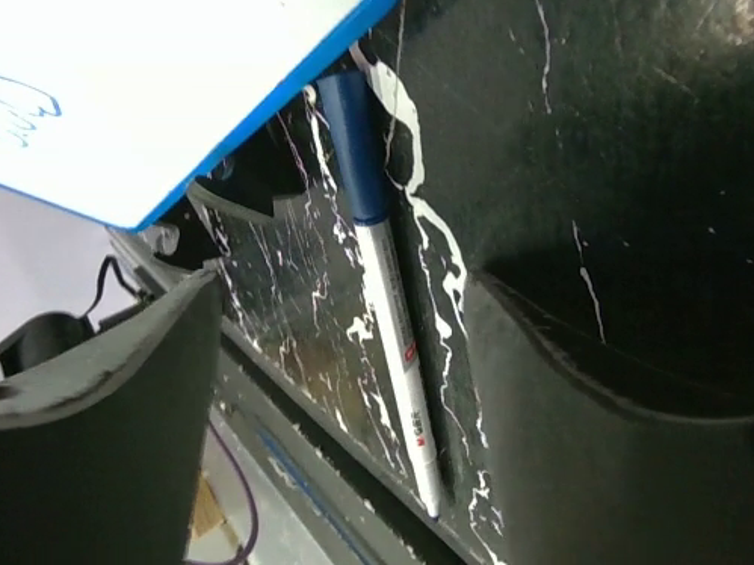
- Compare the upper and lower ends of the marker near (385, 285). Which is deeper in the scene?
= lower
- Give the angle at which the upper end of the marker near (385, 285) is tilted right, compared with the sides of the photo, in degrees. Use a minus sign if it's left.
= -12
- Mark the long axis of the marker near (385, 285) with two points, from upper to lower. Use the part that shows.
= (338, 73) and (436, 518)
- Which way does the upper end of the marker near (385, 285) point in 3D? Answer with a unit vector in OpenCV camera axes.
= (-0.19, -0.85, -0.49)
